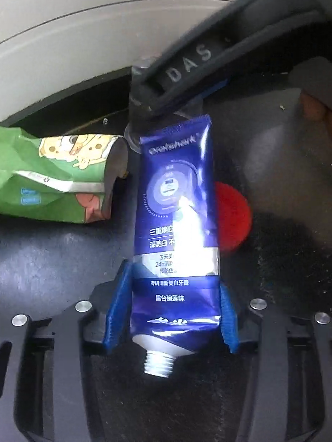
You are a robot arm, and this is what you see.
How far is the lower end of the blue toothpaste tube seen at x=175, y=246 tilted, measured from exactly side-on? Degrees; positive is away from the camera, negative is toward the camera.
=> -18
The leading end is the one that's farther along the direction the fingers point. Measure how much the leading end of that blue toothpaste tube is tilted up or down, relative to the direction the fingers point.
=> up by 53 degrees
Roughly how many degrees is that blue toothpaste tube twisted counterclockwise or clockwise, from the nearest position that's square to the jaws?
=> clockwise by 1 degree
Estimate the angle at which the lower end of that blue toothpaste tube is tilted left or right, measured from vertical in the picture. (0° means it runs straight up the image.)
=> left by 1 degree
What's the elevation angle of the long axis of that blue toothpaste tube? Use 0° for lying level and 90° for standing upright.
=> 9 degrees
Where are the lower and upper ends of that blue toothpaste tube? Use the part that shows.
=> x=173, y=376 and x=176, y=114
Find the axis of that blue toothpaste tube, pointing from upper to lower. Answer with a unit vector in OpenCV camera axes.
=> x=-0.03, y=0.95, z=-0.32
